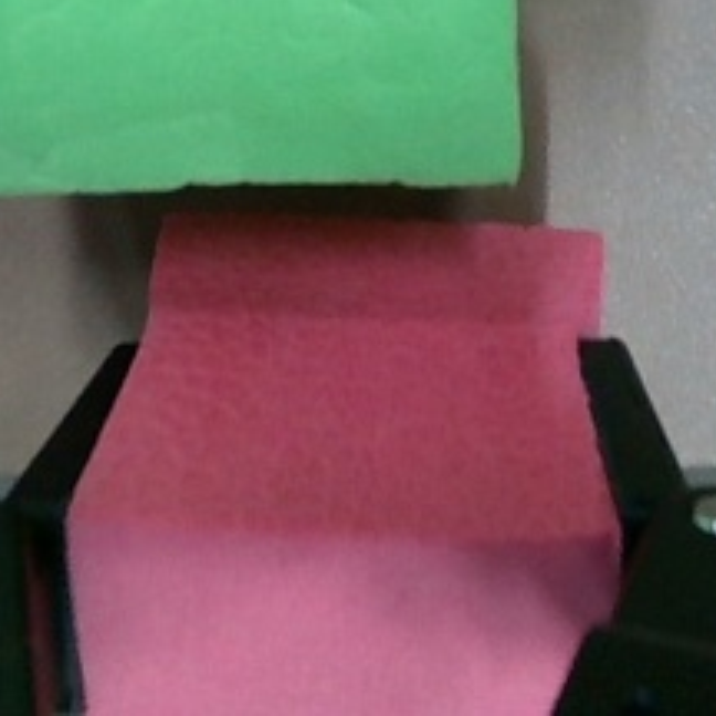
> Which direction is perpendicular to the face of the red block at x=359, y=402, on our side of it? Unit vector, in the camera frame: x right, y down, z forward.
[-0.01, -0.80, -0.60]
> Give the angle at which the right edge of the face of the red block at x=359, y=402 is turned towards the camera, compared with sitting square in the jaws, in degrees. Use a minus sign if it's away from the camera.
-2
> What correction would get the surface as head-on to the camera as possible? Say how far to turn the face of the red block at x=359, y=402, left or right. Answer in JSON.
{"turn": "right", "degrees": 1}
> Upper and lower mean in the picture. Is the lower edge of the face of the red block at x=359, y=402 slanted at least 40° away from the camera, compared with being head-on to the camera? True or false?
False.
